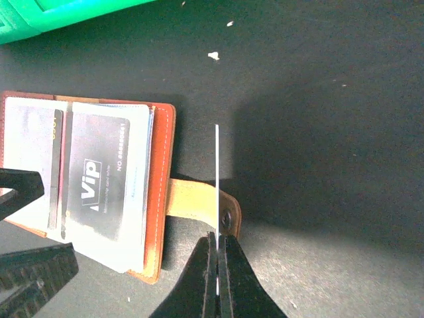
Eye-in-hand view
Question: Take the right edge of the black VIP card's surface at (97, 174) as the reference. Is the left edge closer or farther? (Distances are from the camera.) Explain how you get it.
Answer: Normal (right, down, forward): x=-0.45, y=0.05, z=-0.89
Result: farther

